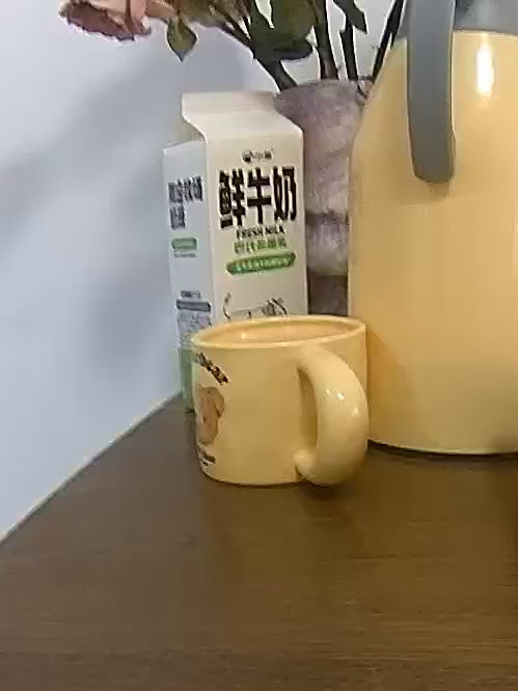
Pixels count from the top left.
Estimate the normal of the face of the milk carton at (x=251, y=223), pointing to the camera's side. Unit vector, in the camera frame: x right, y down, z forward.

x=0.47, y=0.09, z=-0.88

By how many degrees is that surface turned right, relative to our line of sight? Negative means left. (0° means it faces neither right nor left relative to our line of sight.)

27

